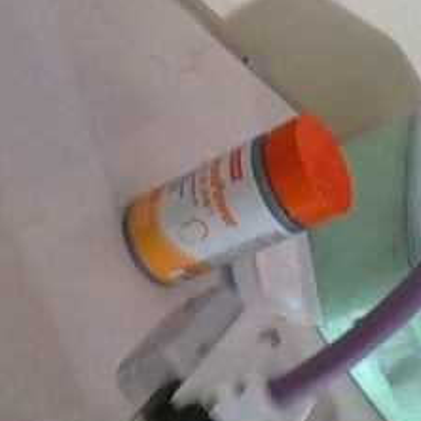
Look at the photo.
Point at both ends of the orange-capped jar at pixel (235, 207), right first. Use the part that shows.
(343, 157) and (131, 254)
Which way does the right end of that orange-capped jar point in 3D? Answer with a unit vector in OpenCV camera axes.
(0.81, -0.37, -0.46)
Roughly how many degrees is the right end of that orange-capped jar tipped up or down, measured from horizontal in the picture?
25° up
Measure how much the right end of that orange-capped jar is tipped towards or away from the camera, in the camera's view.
26° towards the camera
